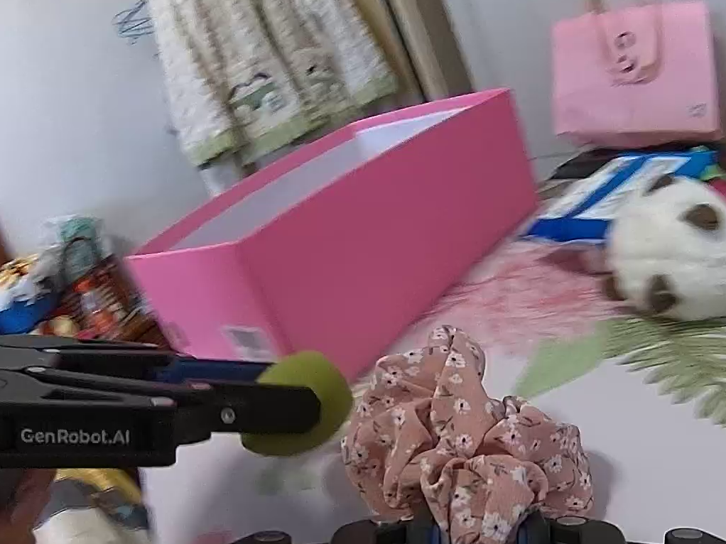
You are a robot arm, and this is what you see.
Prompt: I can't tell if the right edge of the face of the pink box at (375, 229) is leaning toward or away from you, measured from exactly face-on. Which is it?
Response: away from me

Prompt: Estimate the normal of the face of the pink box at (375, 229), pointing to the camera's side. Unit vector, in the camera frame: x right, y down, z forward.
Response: x=0.66, y=0.01, z=-0.75

